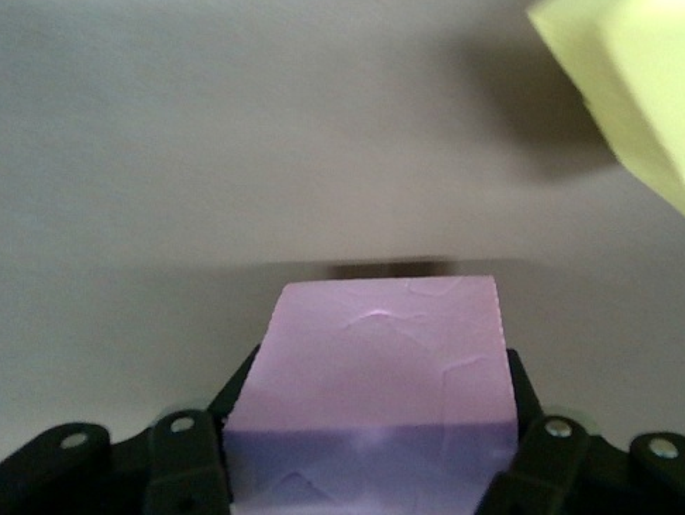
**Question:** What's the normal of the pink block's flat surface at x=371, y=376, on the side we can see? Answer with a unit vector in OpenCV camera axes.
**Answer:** (-0.11, -0.89, -0.45)

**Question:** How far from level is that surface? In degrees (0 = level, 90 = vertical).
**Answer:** 89°

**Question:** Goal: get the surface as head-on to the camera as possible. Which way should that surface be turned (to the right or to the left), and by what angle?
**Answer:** turn it right by 8°

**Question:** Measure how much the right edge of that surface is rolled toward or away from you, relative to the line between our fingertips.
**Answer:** toward by 2°

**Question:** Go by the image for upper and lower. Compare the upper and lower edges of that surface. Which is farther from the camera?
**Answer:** upper

